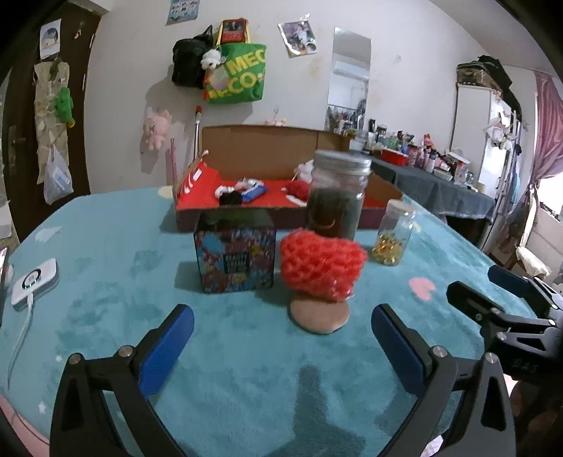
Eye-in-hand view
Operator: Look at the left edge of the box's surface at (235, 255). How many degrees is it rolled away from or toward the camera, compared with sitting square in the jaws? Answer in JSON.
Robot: {"direction": "toward", "degrees": 15}
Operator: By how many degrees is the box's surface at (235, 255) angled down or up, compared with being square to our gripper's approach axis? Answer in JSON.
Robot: {"direction": "down", "degrees": 16}
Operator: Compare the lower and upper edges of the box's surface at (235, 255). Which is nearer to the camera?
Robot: the upper edge
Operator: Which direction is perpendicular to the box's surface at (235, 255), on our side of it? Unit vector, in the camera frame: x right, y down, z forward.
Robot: x=0.26, y=0.44, z=-0.86
